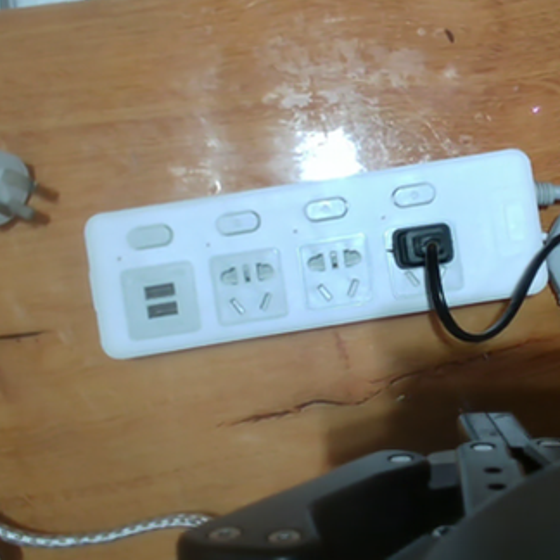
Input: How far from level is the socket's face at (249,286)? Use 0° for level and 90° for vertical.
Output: 2 deg.
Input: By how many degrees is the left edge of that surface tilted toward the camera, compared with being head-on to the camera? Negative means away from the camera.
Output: -8
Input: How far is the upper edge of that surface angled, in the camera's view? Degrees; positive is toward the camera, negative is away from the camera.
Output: 4
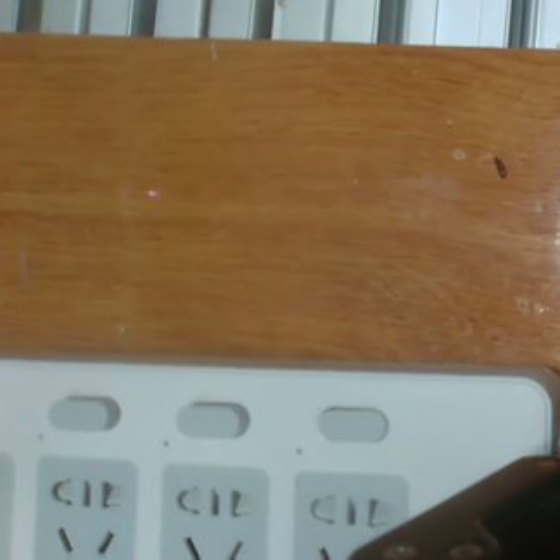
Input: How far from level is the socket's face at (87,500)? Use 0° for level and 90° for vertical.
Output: 3 deg.
